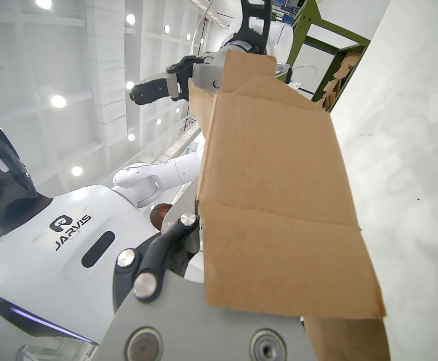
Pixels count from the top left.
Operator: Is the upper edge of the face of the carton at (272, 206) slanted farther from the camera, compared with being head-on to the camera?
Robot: Yes
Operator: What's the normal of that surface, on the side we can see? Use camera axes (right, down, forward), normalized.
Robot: x=0.06, y=-0.48, z=-0.88
